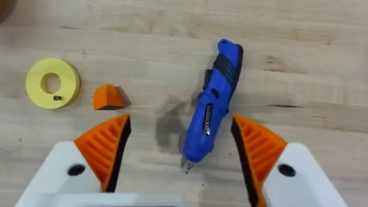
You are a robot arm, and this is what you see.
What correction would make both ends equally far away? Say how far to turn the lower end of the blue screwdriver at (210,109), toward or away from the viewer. turn it 6 degrees away from the viewer
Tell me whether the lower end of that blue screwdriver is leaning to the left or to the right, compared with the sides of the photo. left
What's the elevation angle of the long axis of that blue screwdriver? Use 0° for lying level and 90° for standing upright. 3 degrees
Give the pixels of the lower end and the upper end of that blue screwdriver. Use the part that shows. (186,173) and (236,42)
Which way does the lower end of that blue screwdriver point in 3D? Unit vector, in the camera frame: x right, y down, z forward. (-0.36, 0.93, -0.08)
